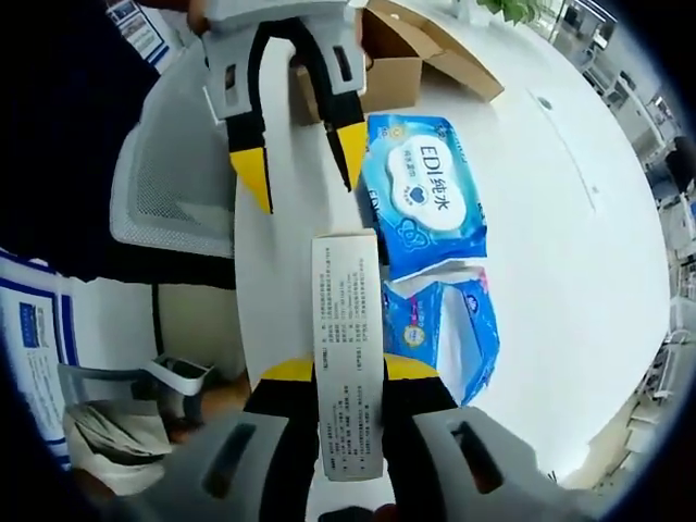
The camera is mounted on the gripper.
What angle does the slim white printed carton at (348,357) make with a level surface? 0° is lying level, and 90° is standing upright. 2 degrees
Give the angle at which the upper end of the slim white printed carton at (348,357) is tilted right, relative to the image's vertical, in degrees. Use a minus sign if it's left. -2
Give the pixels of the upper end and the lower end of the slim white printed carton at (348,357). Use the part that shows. (344,230) and (354,481)
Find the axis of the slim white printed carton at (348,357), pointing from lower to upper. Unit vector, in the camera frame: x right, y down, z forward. (-0.04, -0.97, 0.22)
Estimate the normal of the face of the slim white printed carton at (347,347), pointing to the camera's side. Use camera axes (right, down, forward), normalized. (-0.05, -0.22, -0.97)
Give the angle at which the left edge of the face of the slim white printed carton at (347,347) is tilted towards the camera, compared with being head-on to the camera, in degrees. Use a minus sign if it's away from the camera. -3
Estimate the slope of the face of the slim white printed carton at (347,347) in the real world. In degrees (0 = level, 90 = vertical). 5 degrees
